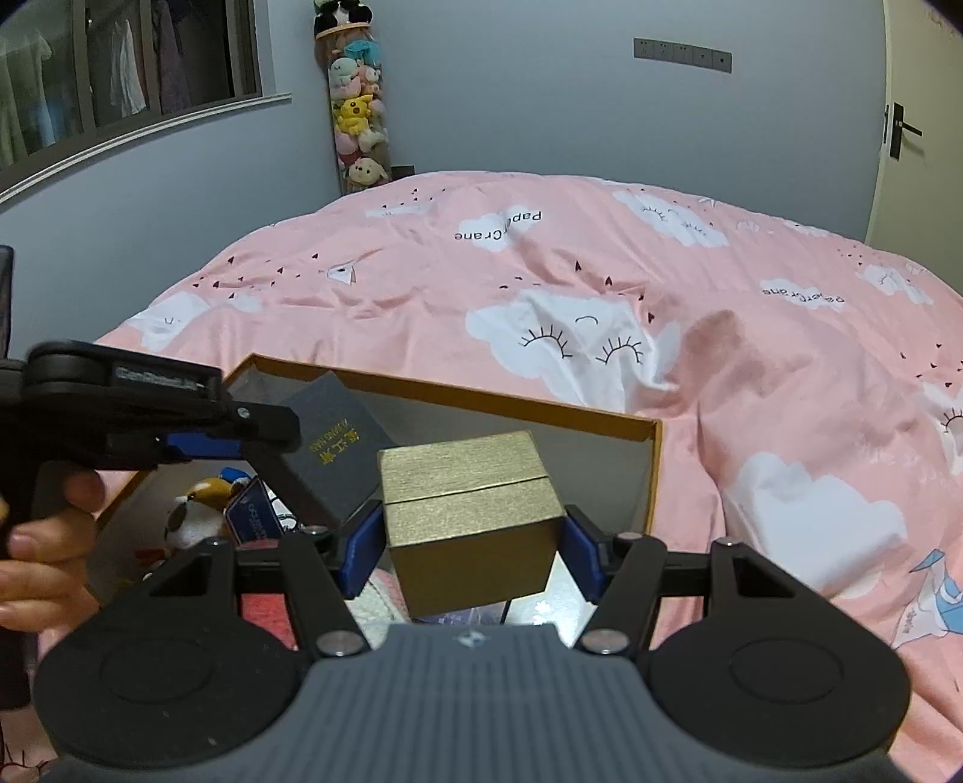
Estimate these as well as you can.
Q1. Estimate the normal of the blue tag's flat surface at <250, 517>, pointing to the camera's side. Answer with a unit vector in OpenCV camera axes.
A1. [0.95, 0.01, -0.32]

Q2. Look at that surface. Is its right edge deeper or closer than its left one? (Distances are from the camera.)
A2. deeper

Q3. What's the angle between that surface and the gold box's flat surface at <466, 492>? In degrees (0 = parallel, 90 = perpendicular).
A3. 79°

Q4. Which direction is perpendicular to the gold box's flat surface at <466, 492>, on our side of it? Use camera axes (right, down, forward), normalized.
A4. [-0.02, -0.76, -0.65]

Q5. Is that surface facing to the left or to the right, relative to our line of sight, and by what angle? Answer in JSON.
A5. {"direction": "left", "degrees": 3}

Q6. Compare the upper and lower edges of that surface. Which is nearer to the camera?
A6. lower

